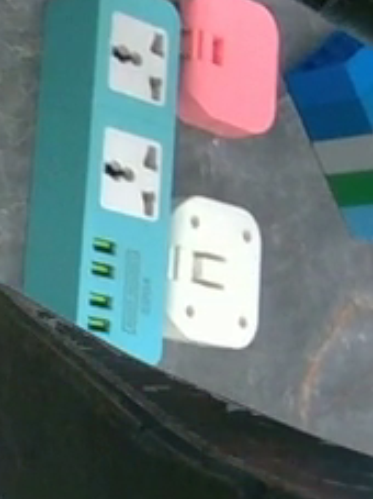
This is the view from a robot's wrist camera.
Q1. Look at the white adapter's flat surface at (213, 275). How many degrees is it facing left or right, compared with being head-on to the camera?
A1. 52° right.

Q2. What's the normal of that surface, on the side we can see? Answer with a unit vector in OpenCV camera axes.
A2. x=0.77, y=-0.04, z=-0.63

